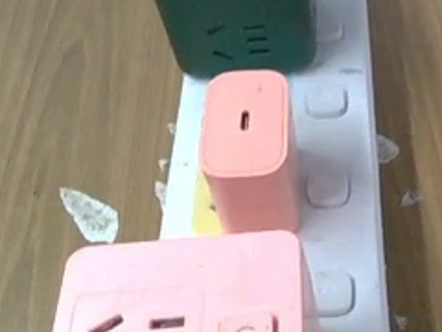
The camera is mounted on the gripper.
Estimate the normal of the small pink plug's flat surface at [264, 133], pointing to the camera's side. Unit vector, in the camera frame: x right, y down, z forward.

[-0.20, -0.55, -0.81]

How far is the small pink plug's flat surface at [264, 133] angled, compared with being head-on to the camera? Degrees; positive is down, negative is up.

-36

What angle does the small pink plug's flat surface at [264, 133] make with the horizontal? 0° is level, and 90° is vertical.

3 degrees

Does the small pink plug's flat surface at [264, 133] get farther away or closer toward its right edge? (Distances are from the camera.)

Closer

